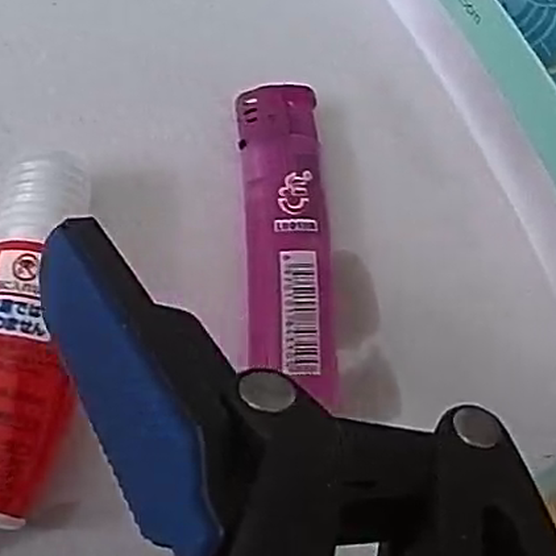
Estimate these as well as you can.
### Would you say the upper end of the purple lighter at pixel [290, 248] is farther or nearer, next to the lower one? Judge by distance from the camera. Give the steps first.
Ends: upper [266, 85]; lower [300, 411]
Axis, lower to upper (right, down, forward): [-0.12, -0.93, 0.35]
Result: Farther.

